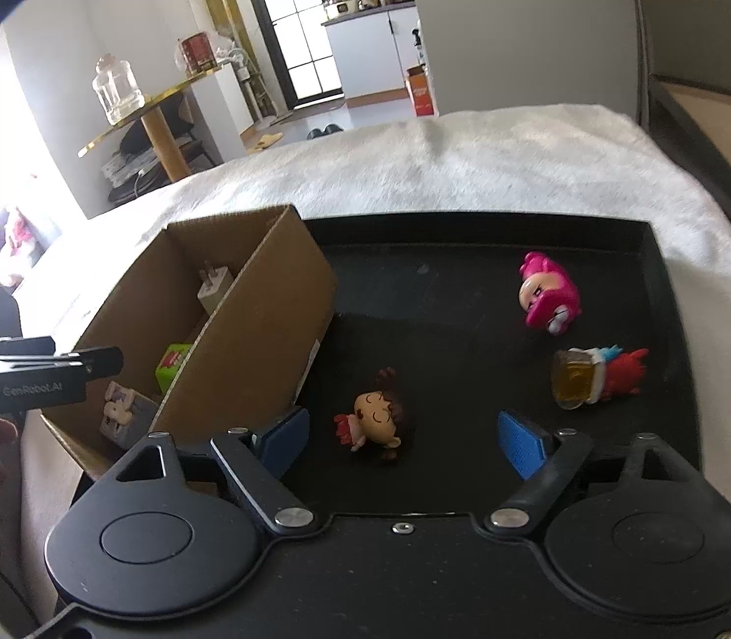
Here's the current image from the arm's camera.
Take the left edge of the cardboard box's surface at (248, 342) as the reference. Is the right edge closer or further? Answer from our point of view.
further
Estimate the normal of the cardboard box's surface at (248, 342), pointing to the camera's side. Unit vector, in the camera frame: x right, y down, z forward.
[0.87, -0.02, -0.50]
